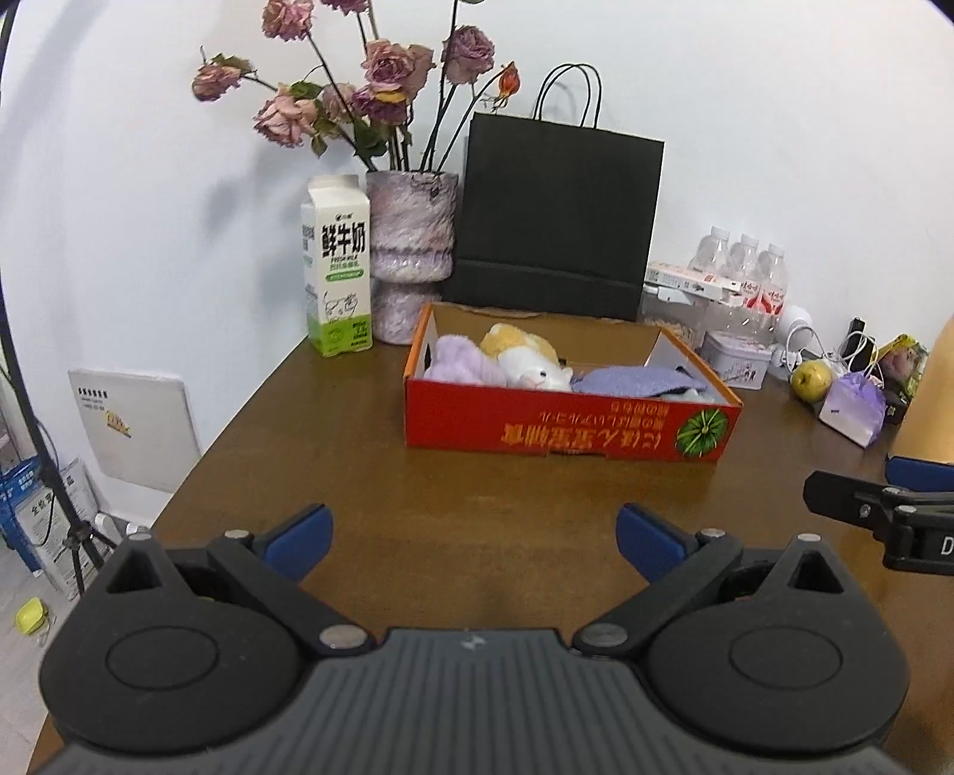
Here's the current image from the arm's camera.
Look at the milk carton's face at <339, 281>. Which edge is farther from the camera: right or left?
The right edge.
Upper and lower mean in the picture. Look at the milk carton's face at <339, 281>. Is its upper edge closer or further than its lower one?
Closer.
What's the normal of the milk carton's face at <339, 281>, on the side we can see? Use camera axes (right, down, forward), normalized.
x=0.59, y=0.40, z=-0.70
